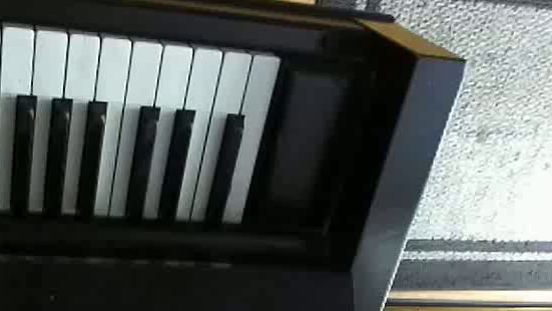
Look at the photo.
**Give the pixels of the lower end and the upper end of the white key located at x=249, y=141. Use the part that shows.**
x=233, y=224 and x=266, y=54

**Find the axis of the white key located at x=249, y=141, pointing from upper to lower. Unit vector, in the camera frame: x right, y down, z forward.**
[-0.19, 0.93, 0.30]

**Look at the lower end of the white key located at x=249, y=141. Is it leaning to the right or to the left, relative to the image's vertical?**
To the left

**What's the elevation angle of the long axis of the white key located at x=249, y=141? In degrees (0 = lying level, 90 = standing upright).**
0 degrees

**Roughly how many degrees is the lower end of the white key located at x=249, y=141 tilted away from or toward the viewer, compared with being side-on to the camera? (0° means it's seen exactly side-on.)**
Away from the viewer by 17 degrees

